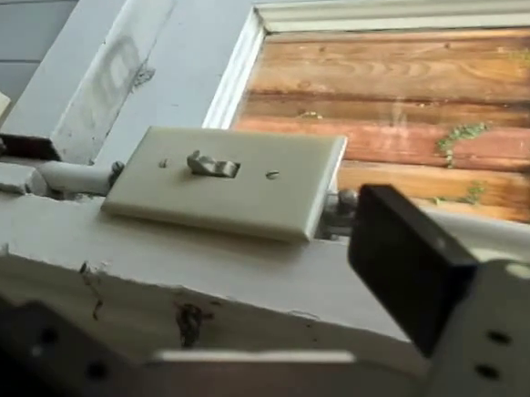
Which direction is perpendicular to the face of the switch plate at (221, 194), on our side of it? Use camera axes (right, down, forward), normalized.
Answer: (-0.20, -0.63, -0.75)
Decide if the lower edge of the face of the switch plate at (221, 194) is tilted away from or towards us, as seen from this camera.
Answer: towards
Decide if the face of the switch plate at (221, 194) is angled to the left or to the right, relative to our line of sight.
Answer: left
